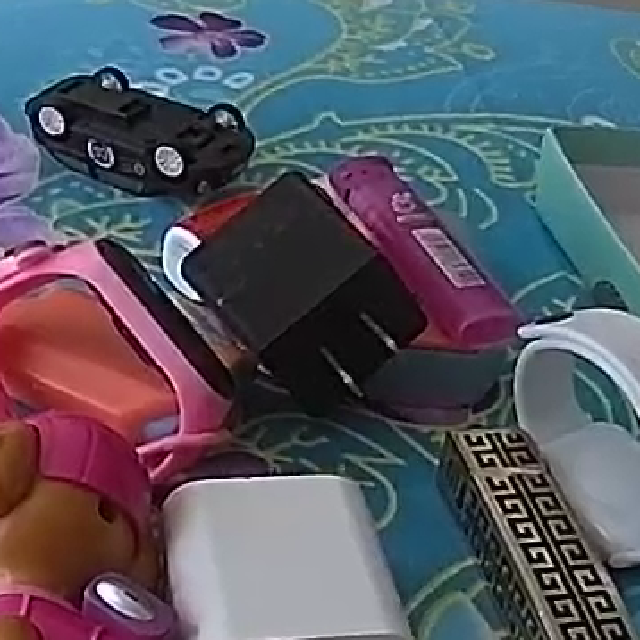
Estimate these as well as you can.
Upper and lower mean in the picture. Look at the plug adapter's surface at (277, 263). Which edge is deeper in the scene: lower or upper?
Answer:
Upper.
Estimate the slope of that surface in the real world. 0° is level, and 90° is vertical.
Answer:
36°.
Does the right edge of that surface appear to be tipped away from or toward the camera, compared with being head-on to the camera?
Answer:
Toward.
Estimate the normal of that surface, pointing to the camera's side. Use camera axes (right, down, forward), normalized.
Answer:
x=-0.48, y=-0.59, z=-0.65
